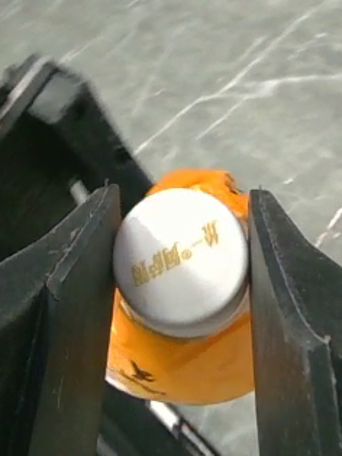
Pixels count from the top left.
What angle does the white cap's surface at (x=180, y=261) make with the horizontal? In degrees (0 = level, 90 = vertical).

20°

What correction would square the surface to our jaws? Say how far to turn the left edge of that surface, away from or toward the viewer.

turn it 4° toward the viewer

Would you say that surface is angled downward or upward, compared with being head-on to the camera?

up

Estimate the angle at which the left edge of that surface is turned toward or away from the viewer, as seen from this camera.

7° away

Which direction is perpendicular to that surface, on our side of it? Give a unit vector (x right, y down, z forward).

[-0.14, -0.20, -0.97]

